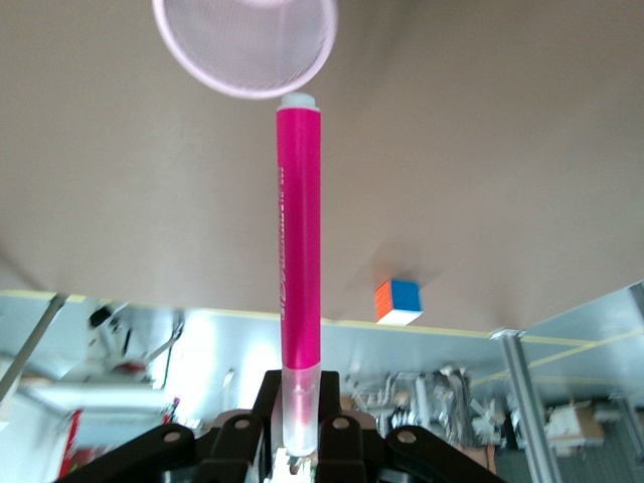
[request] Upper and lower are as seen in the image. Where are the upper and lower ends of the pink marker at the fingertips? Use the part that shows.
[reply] <299, 94> and <302, 457>
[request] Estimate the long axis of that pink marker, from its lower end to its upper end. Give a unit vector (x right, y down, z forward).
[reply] (0.01, -0.97, -0.25)
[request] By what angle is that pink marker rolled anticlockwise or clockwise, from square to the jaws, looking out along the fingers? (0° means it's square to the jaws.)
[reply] 2° clockwise
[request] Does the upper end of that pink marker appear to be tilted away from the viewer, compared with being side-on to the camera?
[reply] no
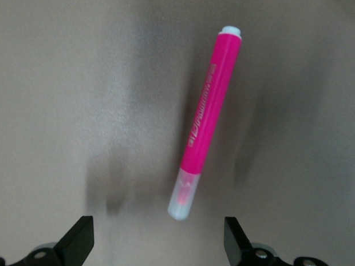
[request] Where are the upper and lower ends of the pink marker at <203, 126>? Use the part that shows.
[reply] <233, 27> and <175, 219>
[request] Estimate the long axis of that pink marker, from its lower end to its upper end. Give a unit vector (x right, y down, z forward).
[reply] (0.26, -0.94, -0.20)
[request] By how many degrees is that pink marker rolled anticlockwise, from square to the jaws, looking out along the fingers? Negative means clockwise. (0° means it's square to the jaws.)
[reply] -16
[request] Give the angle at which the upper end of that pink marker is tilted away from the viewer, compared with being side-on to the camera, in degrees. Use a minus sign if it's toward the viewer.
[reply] -10
